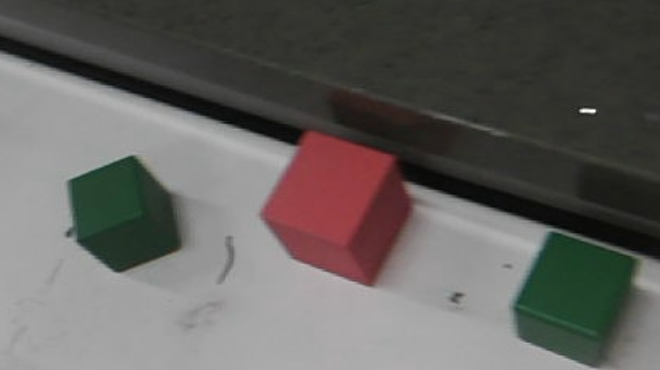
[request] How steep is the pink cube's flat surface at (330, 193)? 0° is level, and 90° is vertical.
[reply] 1°
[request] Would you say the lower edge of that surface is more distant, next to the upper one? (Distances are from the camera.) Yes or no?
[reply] no
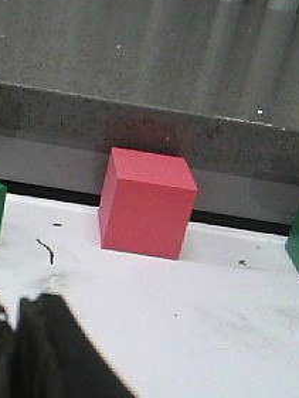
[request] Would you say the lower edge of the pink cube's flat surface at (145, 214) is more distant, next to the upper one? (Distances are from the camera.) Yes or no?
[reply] yes
